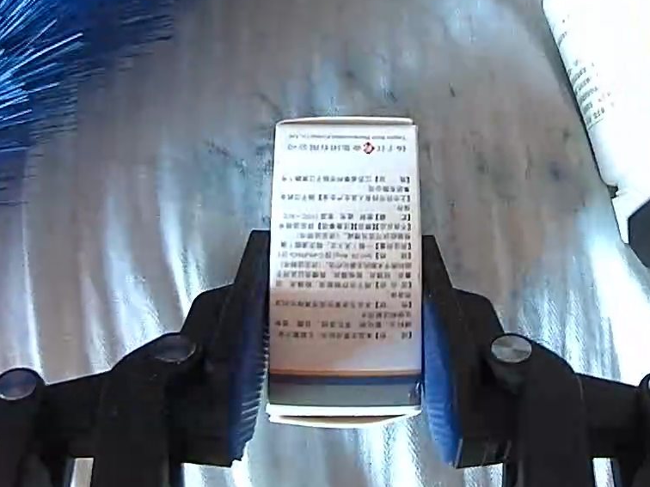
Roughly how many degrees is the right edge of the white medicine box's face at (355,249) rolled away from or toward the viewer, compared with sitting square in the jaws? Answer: 2 degrees away
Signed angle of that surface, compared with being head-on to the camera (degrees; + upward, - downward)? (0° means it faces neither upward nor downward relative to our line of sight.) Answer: 11
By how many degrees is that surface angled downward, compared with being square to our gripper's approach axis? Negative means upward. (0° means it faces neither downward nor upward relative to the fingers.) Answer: -41
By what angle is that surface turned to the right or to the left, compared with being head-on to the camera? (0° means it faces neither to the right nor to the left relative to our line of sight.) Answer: 5 degrees right
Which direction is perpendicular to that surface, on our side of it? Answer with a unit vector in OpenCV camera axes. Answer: x=0.04, y=-0.20, z=-0.98
